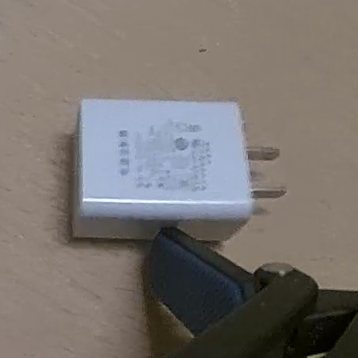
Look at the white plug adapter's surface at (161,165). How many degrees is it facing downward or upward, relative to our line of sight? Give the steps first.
Normal (right, down, forward): x=0.23, y=-0.38, z=-0.89
Result: 24° upward

